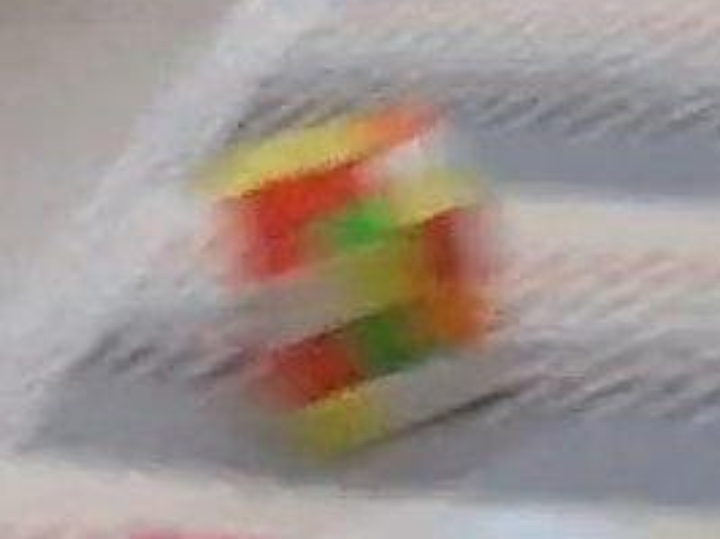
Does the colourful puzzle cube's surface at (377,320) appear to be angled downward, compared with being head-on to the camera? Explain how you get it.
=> Normal (right, down, forward): (0.26, 0.46, -0.85)
Result: yes
